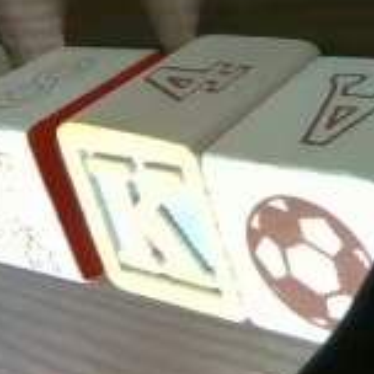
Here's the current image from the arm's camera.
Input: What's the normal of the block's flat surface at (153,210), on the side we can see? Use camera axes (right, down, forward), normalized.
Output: [-0.68, 0.48, -0.56]
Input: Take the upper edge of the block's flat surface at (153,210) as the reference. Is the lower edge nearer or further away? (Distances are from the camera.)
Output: Further away.
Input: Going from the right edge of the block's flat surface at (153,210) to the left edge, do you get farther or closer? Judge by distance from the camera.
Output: Farther.
